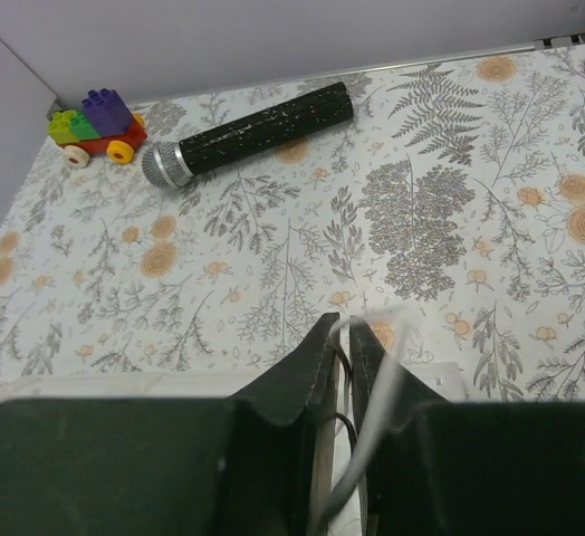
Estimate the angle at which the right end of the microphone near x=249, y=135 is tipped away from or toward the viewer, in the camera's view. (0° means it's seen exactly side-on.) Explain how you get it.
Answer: Ends: right x=349, y=98; left x=145, y=175
Axis, left to right (right, down, forward): x=0.93, y=-0.36, z=-0.09
Result: 4° toward the viewer
